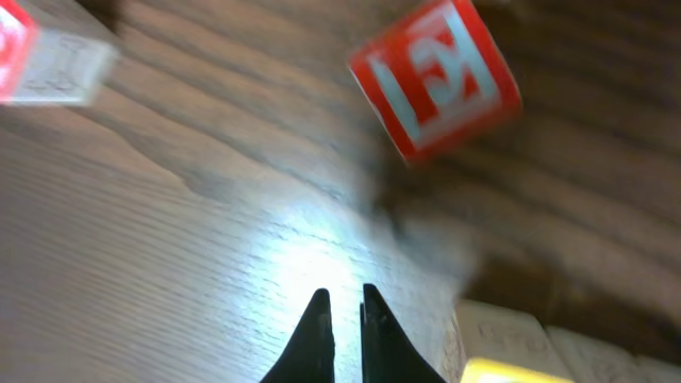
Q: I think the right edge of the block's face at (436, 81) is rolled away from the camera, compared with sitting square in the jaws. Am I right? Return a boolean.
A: False
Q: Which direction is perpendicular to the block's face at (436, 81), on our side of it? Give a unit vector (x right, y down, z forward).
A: [-0.16, 0.23, -0.96]
